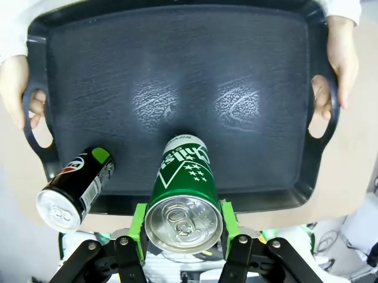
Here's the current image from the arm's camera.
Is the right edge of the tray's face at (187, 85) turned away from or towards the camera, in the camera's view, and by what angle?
0°
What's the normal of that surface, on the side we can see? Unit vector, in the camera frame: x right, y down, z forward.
(0.01, 0.32, -0.95)
